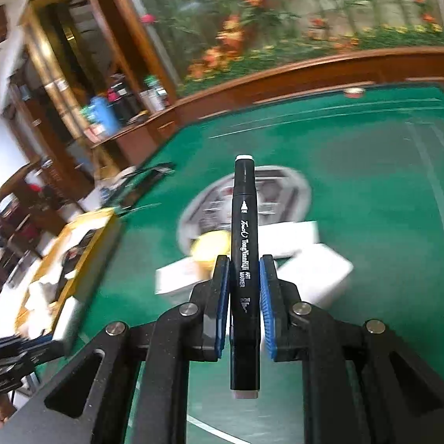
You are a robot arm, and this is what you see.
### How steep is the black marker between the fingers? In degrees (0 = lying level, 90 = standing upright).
13°

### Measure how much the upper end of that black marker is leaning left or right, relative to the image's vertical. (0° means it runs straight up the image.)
1° left

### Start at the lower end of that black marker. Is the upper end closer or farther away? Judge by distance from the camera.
Farther away

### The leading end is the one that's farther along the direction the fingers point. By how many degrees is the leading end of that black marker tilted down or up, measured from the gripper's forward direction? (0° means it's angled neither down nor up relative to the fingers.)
37° up

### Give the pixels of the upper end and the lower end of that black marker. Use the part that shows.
(244, 154) and (246, 398)

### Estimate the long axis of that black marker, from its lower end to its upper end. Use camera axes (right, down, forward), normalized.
(0.05, -0.84, 0.54)

